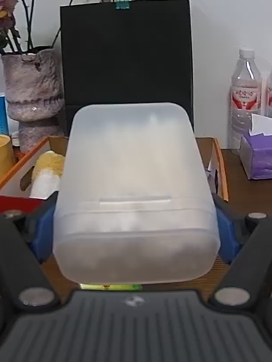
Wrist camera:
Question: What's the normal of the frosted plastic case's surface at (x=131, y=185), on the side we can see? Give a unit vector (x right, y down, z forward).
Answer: [0.00, -0.71, -0.70]

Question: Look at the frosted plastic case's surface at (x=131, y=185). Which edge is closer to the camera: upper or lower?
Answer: Lower.

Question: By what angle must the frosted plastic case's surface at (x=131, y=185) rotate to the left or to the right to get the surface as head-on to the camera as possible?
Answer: 0 degrees.

